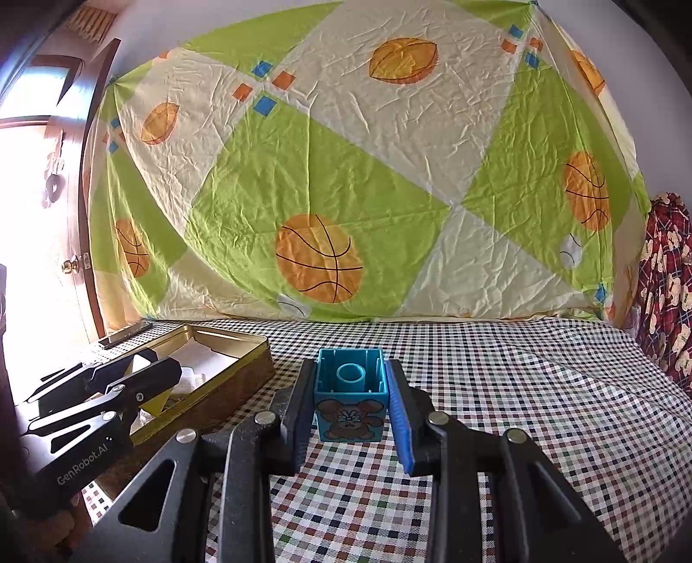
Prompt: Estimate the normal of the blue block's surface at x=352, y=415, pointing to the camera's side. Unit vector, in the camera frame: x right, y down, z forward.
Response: x=-0.07, y=0.36, z=-0.93

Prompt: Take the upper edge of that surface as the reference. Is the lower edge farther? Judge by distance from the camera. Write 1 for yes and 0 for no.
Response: 1

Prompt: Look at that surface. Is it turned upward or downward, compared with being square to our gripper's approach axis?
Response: Down.

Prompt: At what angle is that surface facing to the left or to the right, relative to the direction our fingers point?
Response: Left by 3 deg.

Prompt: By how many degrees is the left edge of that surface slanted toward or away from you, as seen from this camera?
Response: Away by 4 deg.

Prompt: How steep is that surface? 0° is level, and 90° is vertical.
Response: 82 deg.

